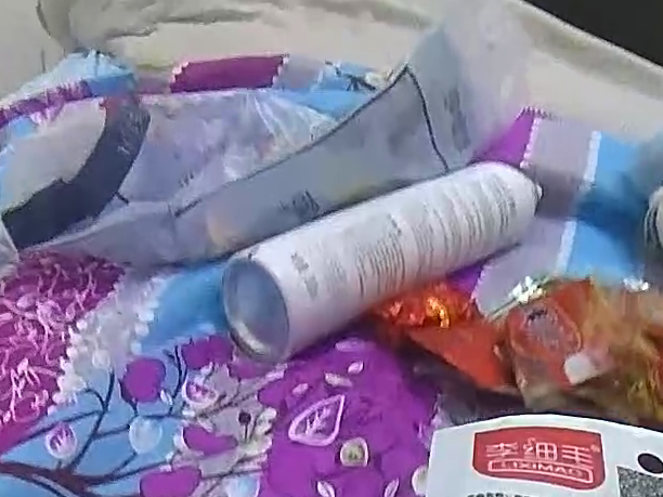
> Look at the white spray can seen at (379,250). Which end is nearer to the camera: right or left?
Left.
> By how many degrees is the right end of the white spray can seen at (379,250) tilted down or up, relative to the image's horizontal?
Up by 24°.
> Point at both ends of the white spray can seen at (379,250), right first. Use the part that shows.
(538,186) and (227,326)
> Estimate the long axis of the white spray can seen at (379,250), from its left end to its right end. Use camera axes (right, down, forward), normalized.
[0.73, -0.31, 0.61]
